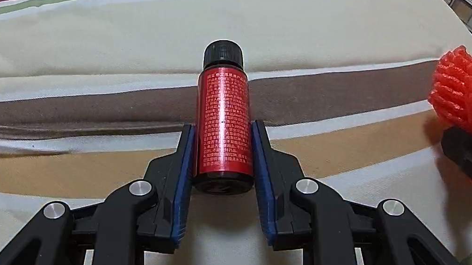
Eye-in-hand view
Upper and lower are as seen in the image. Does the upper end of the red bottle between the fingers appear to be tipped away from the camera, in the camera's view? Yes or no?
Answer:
yes
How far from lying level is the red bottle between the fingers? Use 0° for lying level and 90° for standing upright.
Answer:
1°
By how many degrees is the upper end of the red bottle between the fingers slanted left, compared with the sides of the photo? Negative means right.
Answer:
0
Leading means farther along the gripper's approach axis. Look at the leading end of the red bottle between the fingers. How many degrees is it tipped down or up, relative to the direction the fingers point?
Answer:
up by 32°
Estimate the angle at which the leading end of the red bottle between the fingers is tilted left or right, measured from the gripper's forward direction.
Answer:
right by 1°
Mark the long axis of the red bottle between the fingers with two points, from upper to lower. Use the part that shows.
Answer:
<225, 39> and <224, 195>
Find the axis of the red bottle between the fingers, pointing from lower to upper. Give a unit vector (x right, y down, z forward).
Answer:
(-0.02, -0.88, 0.48)
